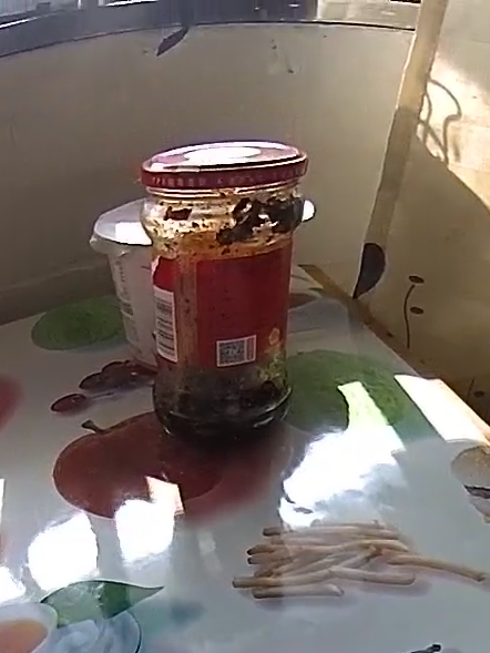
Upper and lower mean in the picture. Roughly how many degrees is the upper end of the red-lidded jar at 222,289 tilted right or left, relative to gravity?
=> 1° left
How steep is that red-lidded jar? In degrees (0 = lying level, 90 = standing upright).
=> 88°
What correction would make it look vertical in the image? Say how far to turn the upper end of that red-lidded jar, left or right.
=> 0°
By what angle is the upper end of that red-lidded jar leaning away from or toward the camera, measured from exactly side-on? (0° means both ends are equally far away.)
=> 21° toward
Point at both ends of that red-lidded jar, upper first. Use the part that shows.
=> 225,142 and 227,439
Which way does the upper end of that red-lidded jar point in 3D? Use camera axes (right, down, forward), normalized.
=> (-0.03, -0.92, -0.40)
